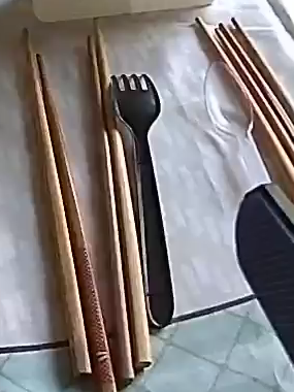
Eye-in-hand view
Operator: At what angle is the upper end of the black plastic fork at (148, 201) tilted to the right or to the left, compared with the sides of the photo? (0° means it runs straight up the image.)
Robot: Left by 6°.
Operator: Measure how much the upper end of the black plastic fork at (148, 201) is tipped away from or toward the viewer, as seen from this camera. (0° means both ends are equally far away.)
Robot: Away by 35°.
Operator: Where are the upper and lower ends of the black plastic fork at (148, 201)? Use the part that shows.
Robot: (131, 72) and (160, 329)
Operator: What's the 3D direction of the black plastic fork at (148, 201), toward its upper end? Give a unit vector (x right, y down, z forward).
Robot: (-0.11, -0.83, 0.55)
